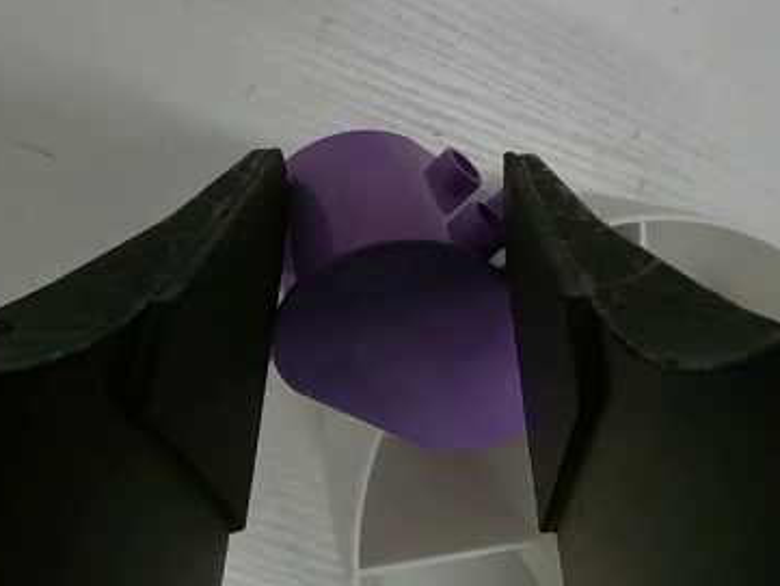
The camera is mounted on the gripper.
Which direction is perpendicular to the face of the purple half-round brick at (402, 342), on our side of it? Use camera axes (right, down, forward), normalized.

x=0.09, y=0.70, z=-0.71

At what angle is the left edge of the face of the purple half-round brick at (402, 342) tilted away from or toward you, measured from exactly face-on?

9° toward

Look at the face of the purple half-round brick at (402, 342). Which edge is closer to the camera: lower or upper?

upper

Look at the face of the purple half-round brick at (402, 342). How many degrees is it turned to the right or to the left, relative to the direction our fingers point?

8° right

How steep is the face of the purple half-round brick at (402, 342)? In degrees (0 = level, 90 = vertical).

33°

